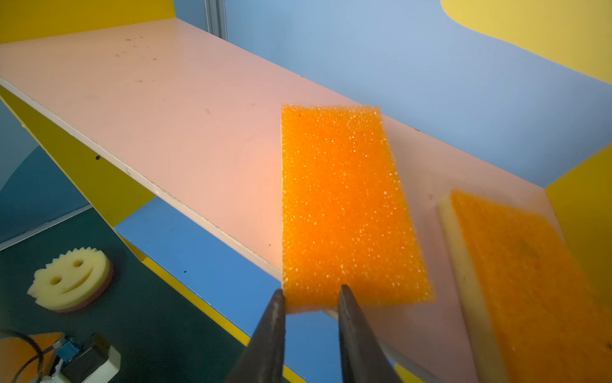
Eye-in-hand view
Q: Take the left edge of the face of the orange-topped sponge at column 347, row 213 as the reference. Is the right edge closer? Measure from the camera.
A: No
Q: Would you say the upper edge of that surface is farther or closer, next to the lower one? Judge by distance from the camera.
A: Farther
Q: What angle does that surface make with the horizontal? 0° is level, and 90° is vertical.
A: 9 degrees
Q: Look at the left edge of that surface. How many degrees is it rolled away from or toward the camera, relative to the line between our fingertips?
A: Toward the camera by 6 degrees
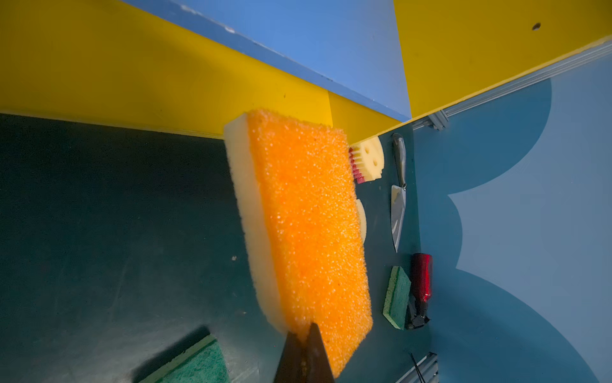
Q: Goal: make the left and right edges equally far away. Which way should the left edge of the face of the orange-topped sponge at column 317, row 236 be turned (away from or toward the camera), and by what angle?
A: Turn it away from the camera by 52 degrees
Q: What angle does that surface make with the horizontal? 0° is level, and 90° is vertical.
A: 5 degrees
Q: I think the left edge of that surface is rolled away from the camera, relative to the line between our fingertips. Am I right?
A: No
